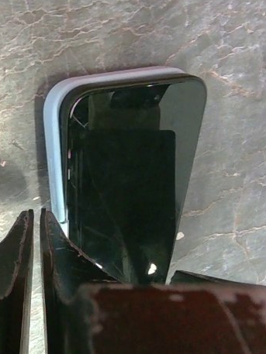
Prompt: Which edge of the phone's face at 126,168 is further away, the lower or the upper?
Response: the lower edge

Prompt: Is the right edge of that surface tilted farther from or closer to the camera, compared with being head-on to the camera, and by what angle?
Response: farther from the camera by 42°

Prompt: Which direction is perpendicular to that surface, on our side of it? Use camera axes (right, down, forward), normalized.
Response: (0.64, 0.38, -0.67)

